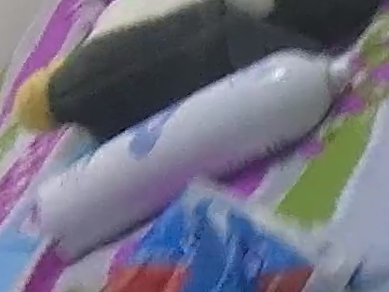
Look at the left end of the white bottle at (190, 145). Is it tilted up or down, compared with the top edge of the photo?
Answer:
Down
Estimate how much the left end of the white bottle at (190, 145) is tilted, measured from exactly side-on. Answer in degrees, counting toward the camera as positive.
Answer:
-6
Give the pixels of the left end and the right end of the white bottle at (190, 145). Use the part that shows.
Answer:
(43, 239) and (347, 62)
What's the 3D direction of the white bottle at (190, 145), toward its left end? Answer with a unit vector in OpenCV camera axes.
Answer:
(-0.88, 0.46, 0.09)
